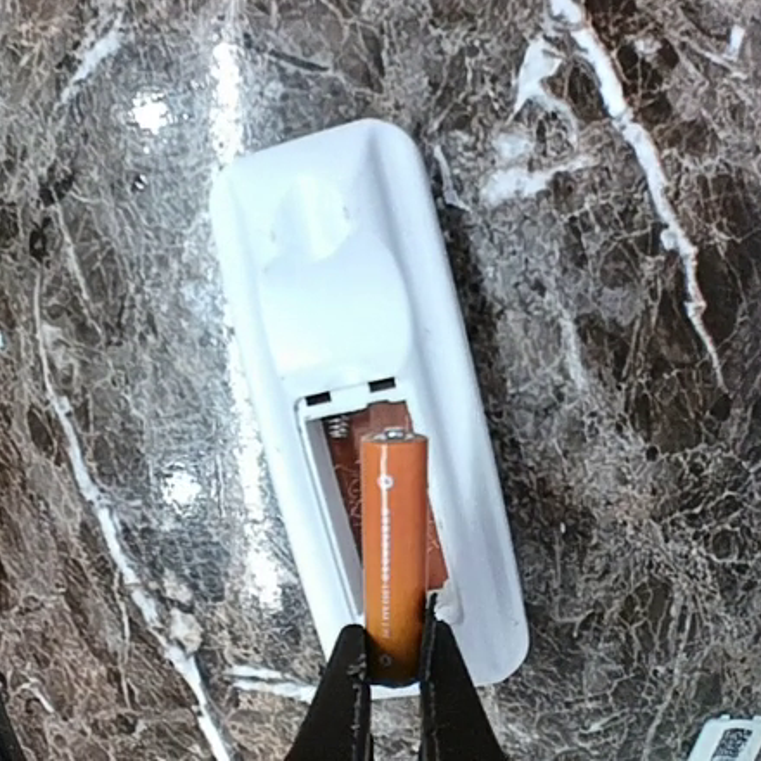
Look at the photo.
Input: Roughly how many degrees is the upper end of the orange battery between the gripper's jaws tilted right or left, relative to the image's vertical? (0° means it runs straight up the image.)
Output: 0°
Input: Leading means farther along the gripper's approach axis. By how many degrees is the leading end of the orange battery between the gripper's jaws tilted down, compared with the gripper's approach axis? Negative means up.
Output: -64
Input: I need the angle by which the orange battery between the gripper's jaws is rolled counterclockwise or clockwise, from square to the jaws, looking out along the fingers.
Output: 0°
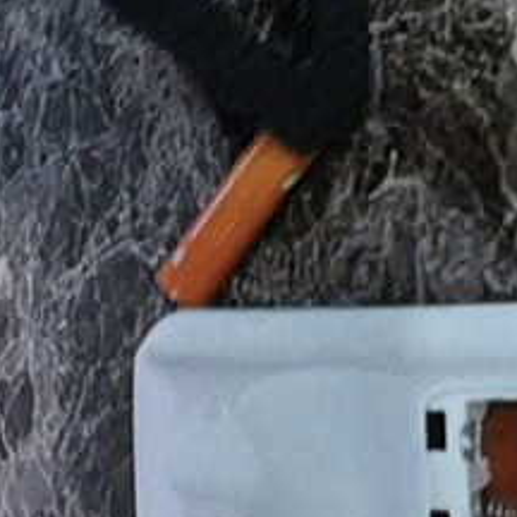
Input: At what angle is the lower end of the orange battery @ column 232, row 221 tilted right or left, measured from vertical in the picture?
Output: left by 36°
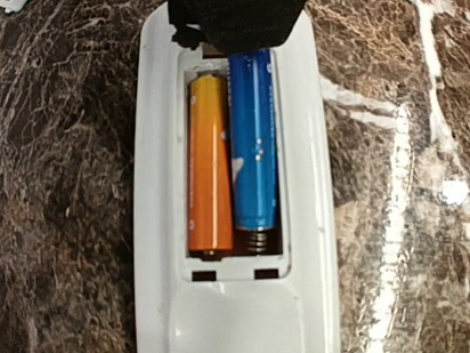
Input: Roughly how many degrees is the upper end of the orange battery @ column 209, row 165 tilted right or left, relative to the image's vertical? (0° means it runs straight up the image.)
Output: left by 1°
